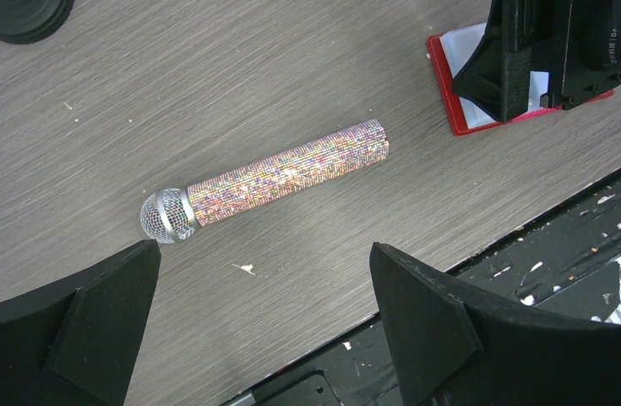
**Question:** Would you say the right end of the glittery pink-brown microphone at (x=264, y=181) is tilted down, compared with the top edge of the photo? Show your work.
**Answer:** Ends: right (x=386, y=135); left (x=142, y=227)
Result: No

